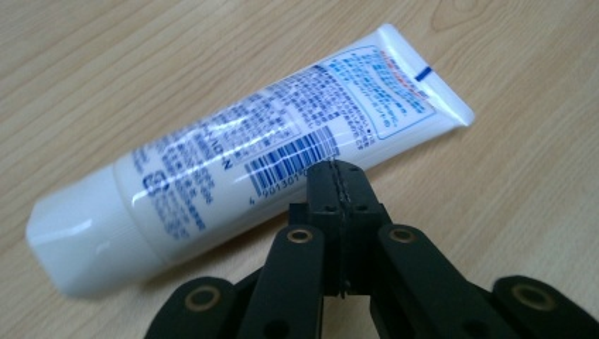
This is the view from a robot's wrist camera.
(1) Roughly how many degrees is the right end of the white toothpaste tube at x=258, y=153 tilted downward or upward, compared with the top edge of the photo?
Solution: Upward by 28°
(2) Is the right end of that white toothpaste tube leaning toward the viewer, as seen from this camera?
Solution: No
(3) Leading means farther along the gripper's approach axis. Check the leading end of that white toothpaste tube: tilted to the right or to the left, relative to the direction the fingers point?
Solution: To the right
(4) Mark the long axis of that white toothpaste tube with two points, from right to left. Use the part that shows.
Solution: x=447, y=54 and x=43, y=266
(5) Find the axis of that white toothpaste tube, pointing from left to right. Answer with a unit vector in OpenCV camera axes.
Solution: (0.85, -0.48, 0.22)
